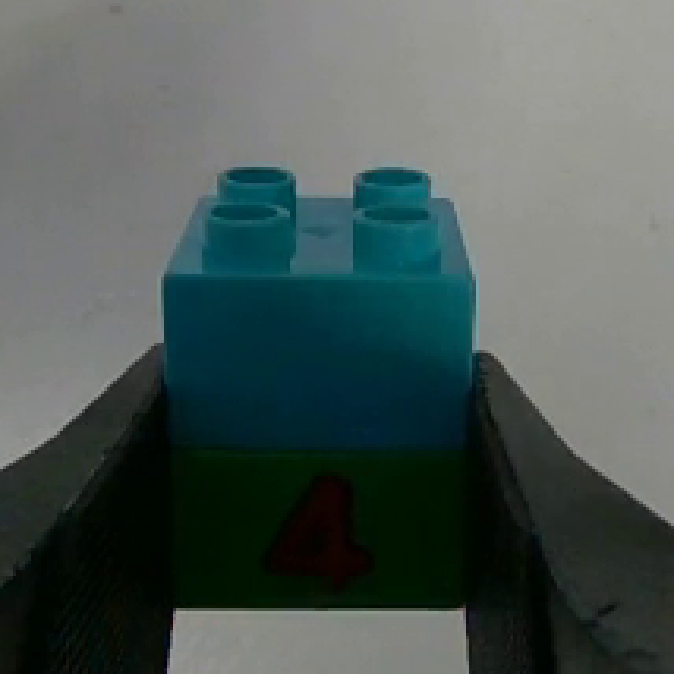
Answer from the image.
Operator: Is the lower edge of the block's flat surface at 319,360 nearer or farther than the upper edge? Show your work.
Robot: Normal (right, down, forward): (-0.01, 0.37, -0.93)
Result: Farther
